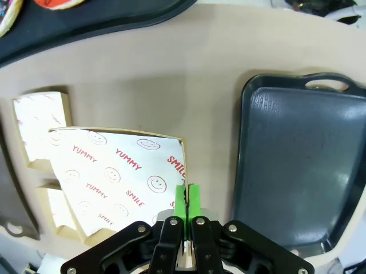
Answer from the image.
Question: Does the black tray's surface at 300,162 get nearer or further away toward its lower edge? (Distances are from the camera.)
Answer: Further away

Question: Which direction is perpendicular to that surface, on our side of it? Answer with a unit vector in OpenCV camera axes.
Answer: (-0.06, 0.35, -0.94)

